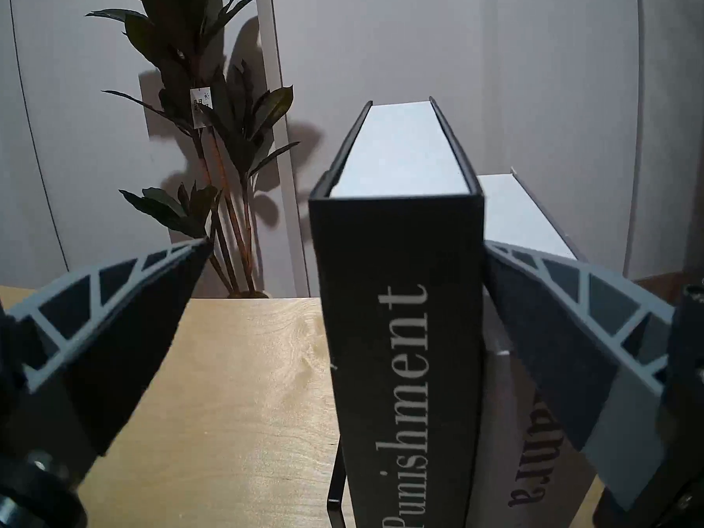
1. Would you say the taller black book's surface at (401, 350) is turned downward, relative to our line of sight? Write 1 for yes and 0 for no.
1
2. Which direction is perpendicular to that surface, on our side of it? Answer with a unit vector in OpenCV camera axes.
(-0.10, 0.54, -0.84)
